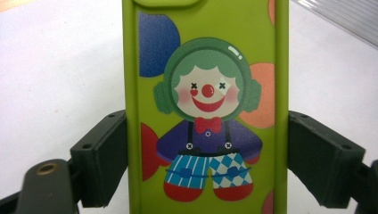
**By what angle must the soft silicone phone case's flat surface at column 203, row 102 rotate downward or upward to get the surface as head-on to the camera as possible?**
turn it up by 3 deg

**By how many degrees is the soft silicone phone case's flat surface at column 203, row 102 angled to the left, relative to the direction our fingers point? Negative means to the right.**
0

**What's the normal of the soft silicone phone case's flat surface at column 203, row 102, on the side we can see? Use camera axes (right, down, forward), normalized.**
(0.00, 0.07, -1.00)

